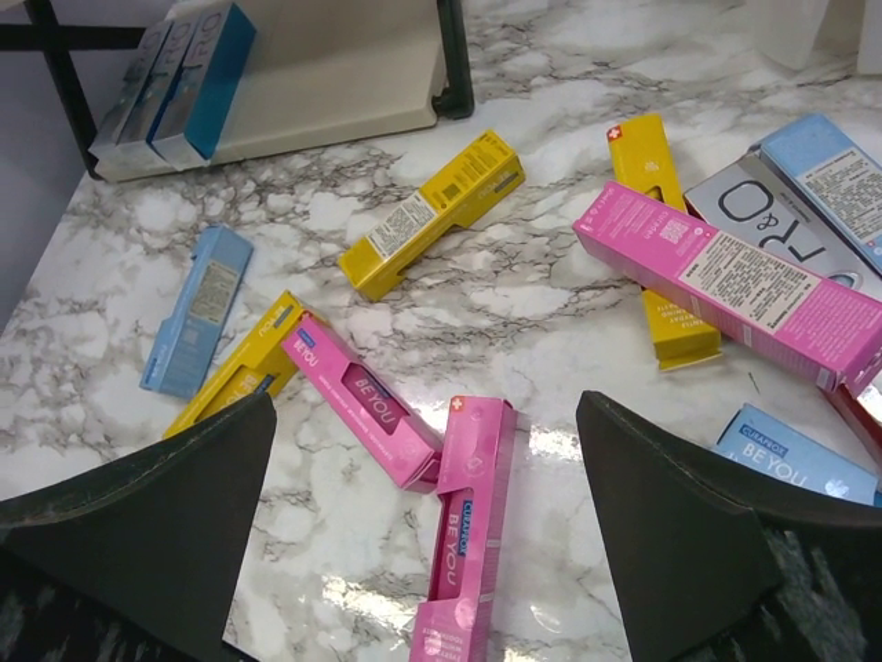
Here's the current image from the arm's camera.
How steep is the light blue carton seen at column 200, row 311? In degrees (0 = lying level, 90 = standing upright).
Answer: 1 degree
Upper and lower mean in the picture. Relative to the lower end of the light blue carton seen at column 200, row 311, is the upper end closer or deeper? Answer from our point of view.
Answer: deeper
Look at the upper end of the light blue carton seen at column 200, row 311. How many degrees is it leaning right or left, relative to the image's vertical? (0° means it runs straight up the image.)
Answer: 22 degrees right
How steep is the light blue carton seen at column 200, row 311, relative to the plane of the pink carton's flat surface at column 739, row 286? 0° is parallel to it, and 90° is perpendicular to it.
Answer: 1 degree
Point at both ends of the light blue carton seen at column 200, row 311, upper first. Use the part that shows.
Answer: column 232, row 230 and column 167, row 394
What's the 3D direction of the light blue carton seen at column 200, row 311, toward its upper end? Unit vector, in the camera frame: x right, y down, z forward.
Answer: x=0.27, y=-0.93, z=0.24
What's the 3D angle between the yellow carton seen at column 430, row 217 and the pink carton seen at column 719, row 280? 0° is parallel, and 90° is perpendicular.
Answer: 78 degrees
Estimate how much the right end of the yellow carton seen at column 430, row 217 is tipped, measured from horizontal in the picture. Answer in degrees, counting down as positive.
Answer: -38
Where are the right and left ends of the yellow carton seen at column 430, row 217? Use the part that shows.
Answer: column 514, row 151 and column 348, row 280
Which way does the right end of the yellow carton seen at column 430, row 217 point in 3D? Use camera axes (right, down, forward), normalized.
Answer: x=0.80, y=-0.60, z=-0.10
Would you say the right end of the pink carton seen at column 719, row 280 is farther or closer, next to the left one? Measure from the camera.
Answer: closer
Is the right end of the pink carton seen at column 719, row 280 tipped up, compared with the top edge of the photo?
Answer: no
